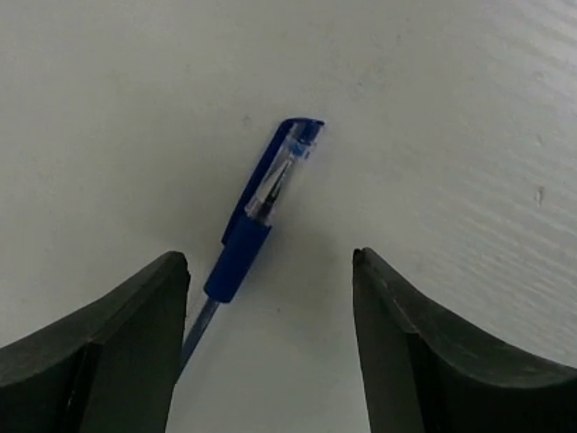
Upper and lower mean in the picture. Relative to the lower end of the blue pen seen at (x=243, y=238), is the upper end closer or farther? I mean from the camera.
closer
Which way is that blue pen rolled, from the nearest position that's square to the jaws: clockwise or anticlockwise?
clockwise
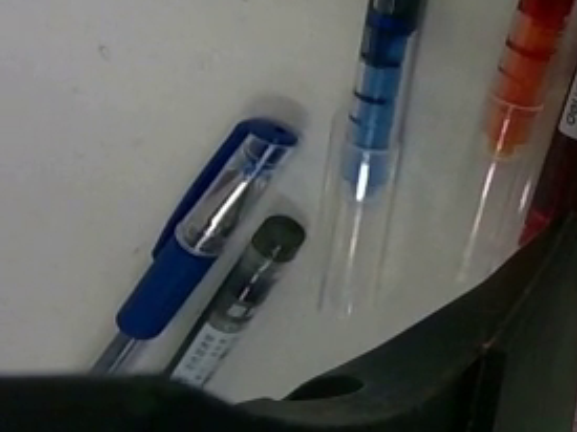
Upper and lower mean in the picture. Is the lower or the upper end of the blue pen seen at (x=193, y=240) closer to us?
upper
